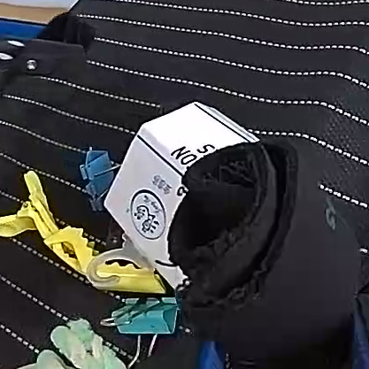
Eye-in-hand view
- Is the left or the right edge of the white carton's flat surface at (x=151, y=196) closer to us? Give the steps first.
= Normal (right, down, forward): x=-0.74, y=-0.23, z=-0.63
Result: The right edge
